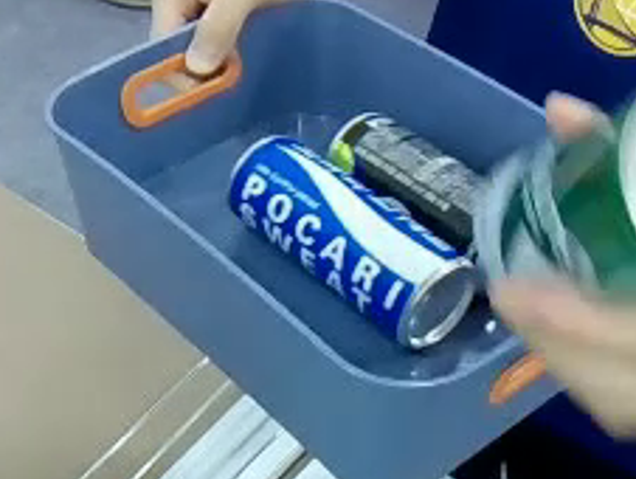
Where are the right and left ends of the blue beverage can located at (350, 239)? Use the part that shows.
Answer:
(459, 321) and (239, 161)
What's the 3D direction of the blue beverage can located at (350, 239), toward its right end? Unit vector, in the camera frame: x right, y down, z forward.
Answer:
[0.68, 0.51, -0.52]
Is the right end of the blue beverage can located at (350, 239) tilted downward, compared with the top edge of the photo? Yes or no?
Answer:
yes
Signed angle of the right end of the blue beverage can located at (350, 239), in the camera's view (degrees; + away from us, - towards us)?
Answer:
-31
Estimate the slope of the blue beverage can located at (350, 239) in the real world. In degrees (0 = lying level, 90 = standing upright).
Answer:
3°
